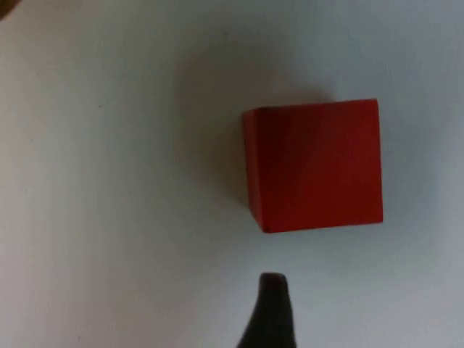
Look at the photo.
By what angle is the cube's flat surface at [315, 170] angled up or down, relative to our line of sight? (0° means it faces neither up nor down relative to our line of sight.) 2° down
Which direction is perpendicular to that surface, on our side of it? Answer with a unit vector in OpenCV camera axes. (0.06, 0.05, -1.00)
